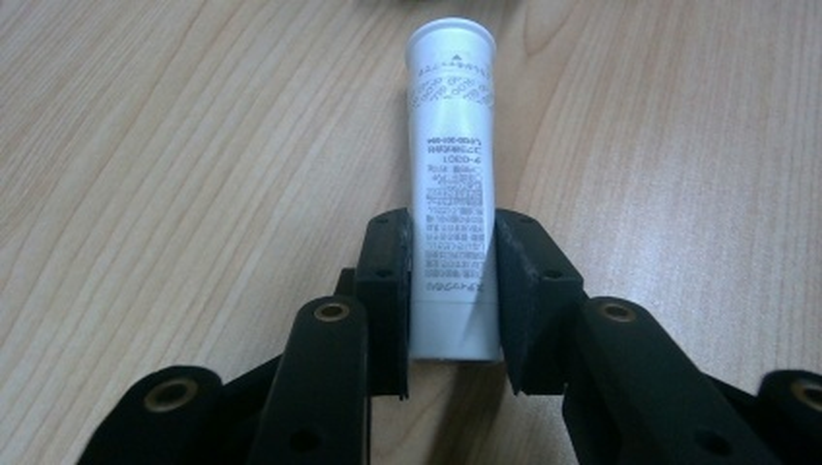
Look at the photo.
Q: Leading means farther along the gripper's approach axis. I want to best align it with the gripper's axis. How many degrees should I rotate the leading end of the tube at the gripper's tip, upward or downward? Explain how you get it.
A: Ends: upper [449, 18]; lower [455, 360]
Axis, lower to upper (right, down, forward): [0.00, -0.98, 0.21]
Fingers: [0.00, -0.30, 0.95]
Result: Turn it down by 60°
